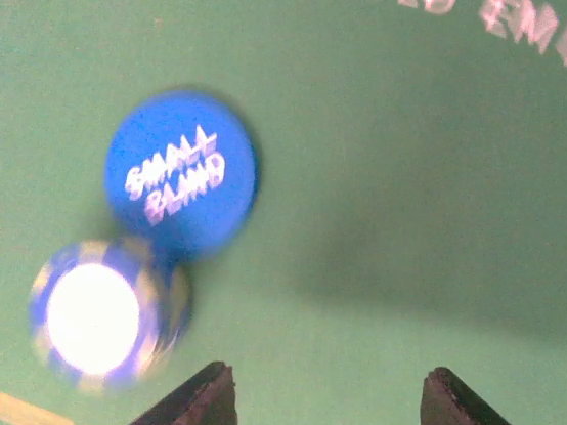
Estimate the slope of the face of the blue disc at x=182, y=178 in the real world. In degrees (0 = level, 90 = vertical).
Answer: 1 degree
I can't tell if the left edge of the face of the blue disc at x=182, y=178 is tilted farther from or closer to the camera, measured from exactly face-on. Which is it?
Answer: farther
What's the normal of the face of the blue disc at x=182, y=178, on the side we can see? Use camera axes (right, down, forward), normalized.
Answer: [-0.20, -0.05, -0.98]
